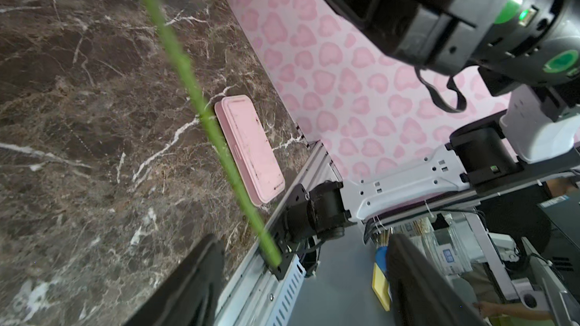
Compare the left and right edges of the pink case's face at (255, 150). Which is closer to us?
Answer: The left edge
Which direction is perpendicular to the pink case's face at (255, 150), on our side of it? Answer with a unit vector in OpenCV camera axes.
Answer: x=0.77, y=-0.33, z=-0.55
